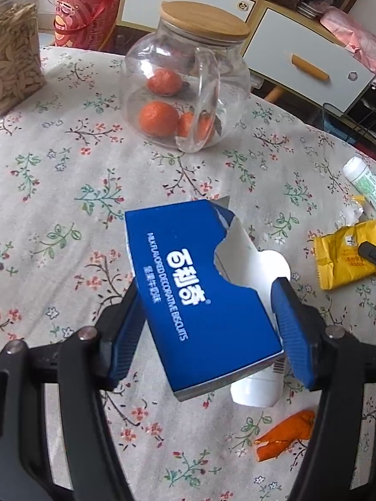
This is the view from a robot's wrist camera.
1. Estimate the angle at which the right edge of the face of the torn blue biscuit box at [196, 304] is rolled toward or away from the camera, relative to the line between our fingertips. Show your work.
Normal (right, down, forward): [0.05, -0.55, -0.83]
Line between the fingertips: [1.00, 0.01, -0.07]
Result: 6 deg away
